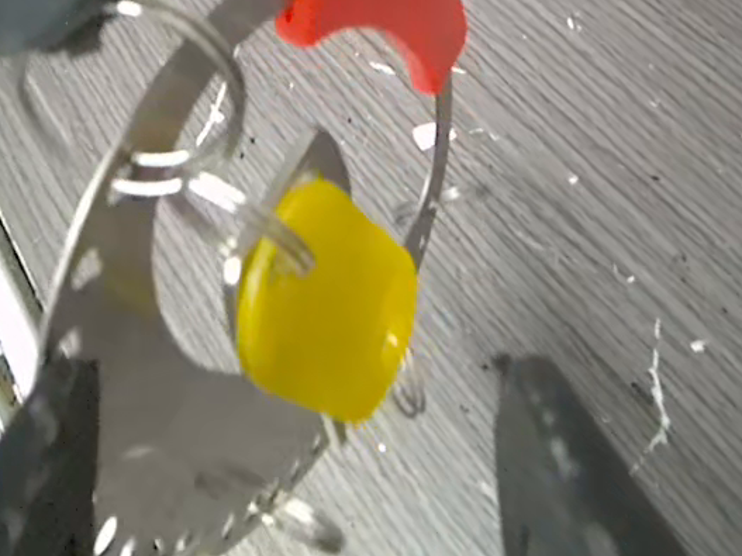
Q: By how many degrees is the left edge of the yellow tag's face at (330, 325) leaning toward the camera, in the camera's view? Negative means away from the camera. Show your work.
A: Normal (right, down, forward): (0.67, 0.34, -0.66)
Result: 43
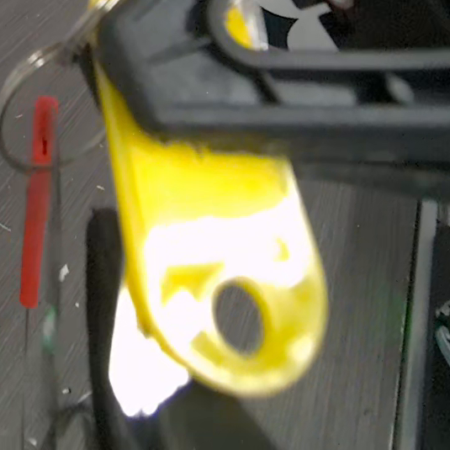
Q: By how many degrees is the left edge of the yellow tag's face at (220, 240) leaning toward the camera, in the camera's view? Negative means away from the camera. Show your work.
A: Normal (right, down, forward): (0.36, -0.17, -0.92)
Result: 21
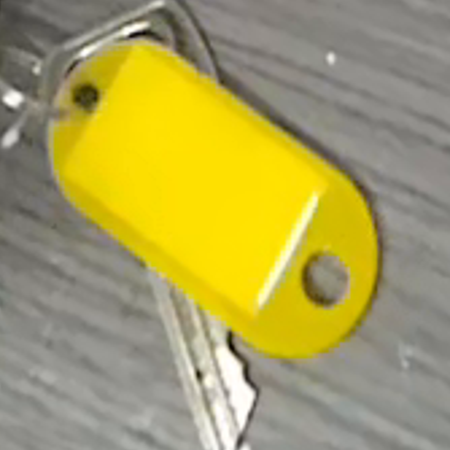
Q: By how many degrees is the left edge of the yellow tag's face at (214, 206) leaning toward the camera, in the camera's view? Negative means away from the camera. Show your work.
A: Normal (right, down, forward): (-0.22, -0.08, -0.97)
Result: -13
